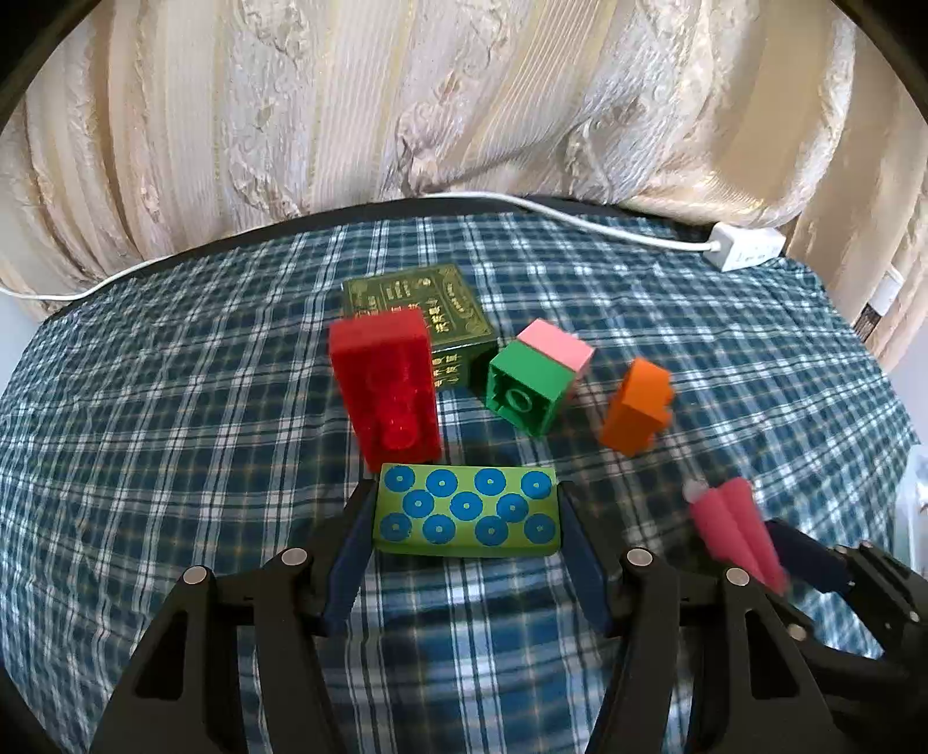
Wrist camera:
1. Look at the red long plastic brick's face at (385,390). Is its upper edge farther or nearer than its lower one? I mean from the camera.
Nearer
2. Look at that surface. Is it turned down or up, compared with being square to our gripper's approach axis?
Down
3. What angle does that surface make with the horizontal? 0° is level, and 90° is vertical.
77°
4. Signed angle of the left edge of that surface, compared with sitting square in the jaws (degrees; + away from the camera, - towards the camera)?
-14
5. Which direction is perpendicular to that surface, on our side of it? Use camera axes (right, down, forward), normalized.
[0.25, 0.58, -0.78]
